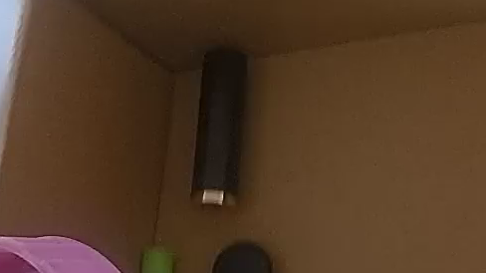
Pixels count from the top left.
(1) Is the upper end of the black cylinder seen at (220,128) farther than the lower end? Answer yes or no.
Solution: yes
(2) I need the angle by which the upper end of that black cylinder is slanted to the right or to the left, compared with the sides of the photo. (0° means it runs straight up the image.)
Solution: right by 3°
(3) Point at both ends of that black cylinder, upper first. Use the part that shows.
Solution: (224,48) and (215,209)
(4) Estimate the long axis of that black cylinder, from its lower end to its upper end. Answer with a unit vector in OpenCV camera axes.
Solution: x=0.04, y=-0.93, z=0.36
